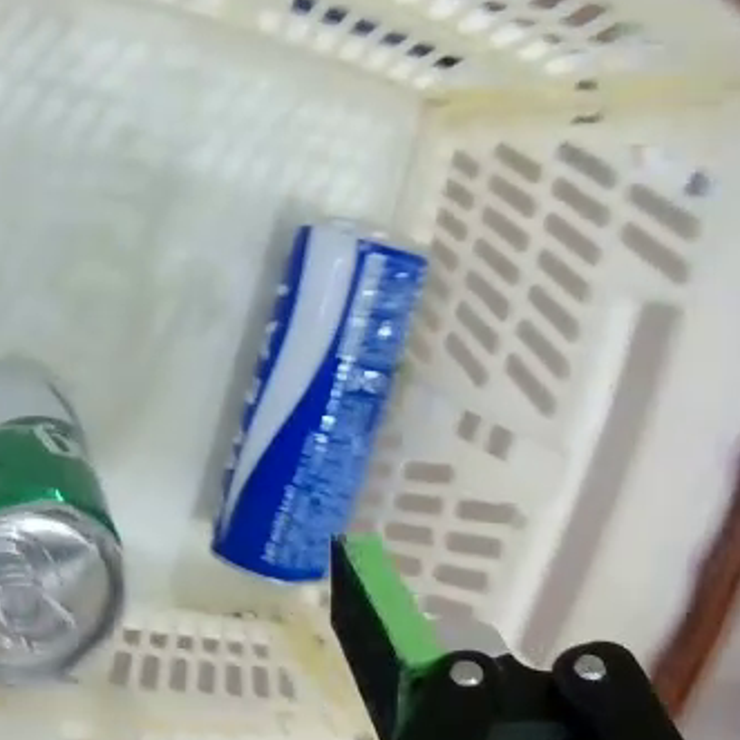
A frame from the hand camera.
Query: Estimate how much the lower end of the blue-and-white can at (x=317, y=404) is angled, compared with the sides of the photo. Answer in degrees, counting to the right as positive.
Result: -18
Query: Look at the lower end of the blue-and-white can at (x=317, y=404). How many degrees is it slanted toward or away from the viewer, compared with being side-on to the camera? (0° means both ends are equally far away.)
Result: away from the viewer by 7°
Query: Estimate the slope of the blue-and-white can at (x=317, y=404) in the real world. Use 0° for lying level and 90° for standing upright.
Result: 2°
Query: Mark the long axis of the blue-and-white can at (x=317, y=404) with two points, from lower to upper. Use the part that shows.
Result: (x=257, y=574) and (x=370, y=230)
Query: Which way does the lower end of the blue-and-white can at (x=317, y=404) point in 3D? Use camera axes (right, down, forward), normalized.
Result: x=-0.31, y=0.95, z=0.06
